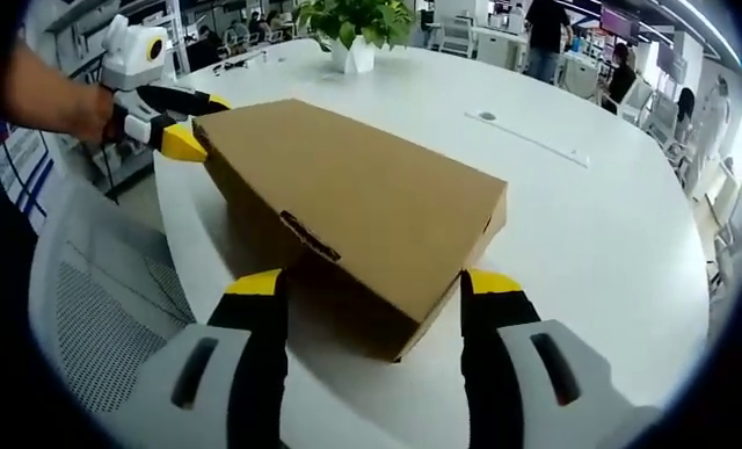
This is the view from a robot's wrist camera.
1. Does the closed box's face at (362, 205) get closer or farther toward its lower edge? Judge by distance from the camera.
Closer.
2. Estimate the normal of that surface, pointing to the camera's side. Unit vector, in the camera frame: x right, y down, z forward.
[0.02, -0.66, -0.75]
